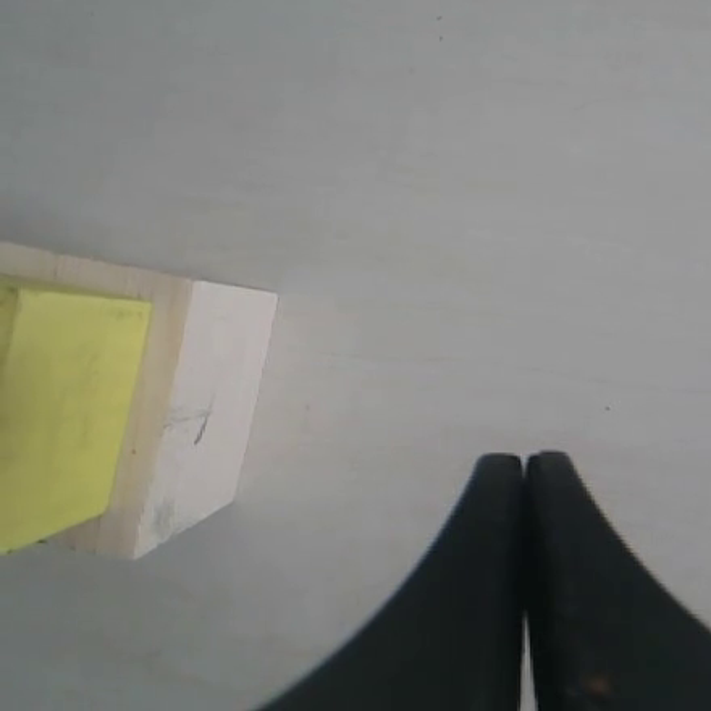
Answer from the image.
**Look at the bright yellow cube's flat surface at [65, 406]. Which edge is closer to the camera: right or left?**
the left edge

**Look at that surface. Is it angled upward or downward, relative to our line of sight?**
downward

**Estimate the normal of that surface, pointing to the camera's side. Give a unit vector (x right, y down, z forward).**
x=0.96, y=0.19, z=-0.20

